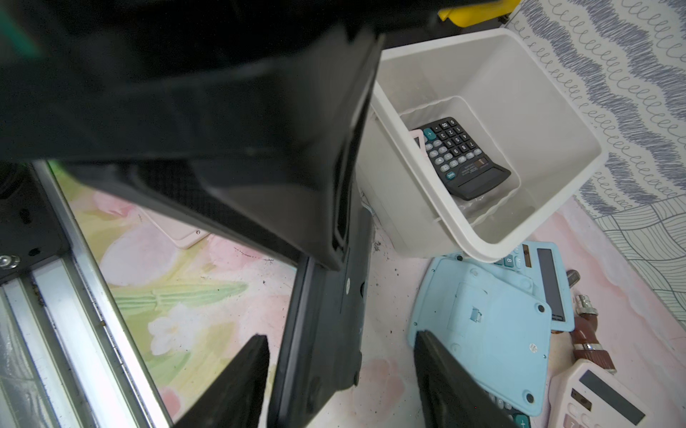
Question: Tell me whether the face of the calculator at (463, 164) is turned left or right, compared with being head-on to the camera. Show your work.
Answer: Normal (right, down, forward): (0.23, -0.42, -0.87)
Result: right

